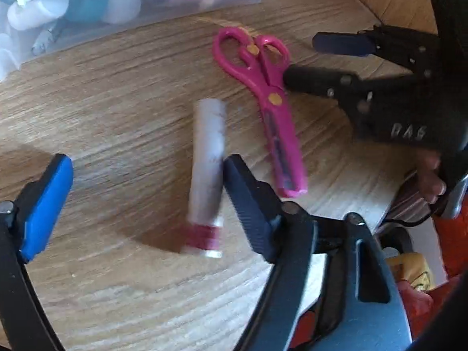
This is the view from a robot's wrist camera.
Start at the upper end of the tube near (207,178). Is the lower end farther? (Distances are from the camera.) nope
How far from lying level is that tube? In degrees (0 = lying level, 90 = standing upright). 3°
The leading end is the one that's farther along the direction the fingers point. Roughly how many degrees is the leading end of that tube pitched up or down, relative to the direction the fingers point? 42° up
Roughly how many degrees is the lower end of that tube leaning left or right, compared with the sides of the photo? 4° left
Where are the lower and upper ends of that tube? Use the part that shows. (199,257) and (209,98)
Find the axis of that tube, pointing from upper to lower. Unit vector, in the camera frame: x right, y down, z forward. [0.00, 0.96, -0.26]
